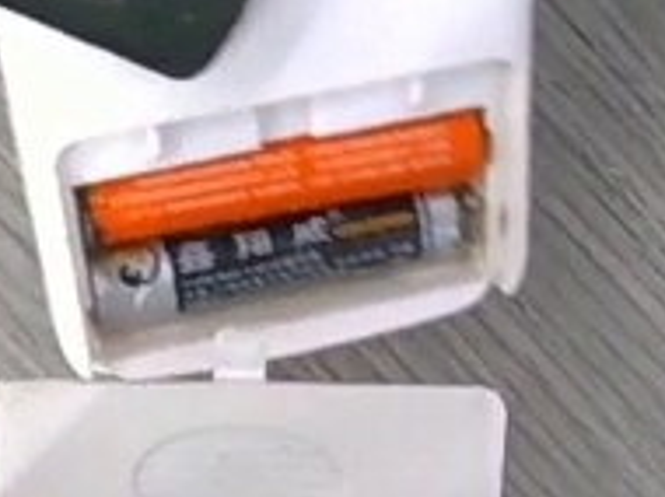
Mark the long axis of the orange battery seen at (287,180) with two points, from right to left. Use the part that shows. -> (485,143) and (90,218)
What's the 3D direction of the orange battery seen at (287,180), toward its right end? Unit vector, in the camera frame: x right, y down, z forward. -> x=0.96, y=-0.19, z=0.22
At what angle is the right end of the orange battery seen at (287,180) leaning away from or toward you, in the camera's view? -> away by 12°
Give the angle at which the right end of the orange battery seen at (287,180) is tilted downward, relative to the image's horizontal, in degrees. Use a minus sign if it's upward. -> -11
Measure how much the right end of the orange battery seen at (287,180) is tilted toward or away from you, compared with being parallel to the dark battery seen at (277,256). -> away by 3°
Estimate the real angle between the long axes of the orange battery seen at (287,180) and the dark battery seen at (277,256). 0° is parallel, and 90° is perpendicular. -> 3°
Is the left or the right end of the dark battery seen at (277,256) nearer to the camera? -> left
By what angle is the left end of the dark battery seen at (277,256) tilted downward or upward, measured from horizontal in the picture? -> down by 12°
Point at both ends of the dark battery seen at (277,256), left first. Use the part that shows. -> (90,297) and (466,215)
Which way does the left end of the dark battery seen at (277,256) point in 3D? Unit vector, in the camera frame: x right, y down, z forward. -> x=-0.96, y=0.21, z=-0.17
